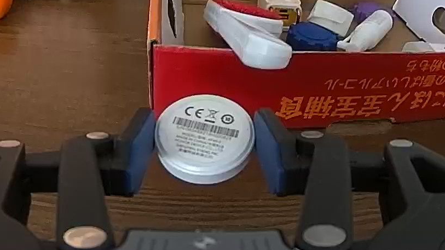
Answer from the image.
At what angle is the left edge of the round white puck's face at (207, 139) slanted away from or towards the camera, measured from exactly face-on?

1 degree towards.

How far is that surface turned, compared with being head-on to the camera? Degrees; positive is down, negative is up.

-30

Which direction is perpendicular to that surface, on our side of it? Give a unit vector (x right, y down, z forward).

[0.04, -0.54, -0.84]

